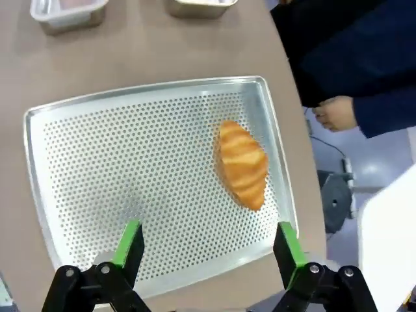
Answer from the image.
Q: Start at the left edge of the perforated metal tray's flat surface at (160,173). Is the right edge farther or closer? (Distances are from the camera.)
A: Farther
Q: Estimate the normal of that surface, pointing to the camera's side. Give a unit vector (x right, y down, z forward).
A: x=0.33, y=-0.11, z=-0.94
